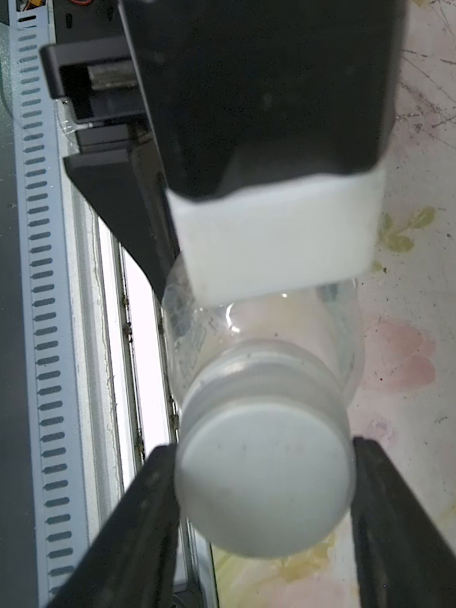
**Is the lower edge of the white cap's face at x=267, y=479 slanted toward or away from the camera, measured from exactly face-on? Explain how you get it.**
Normal (right, down, forward): (-0.07, 0.42, -0.91)
Result: Away.

